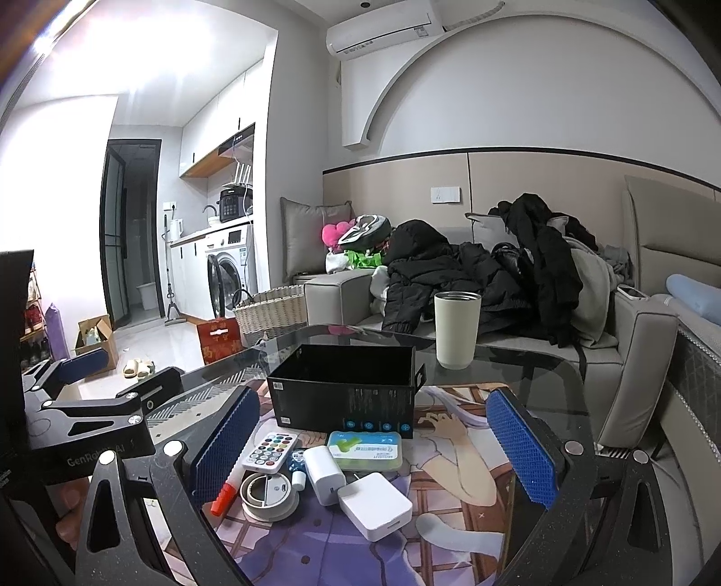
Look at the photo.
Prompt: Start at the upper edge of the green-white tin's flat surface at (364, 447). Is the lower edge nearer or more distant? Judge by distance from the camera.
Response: Nearer

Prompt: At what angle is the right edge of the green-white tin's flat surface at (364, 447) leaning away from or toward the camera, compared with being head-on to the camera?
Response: Toward the camera by 4°

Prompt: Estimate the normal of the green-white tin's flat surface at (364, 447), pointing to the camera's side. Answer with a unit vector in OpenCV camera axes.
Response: [-0.05, -0.98, -0.20]

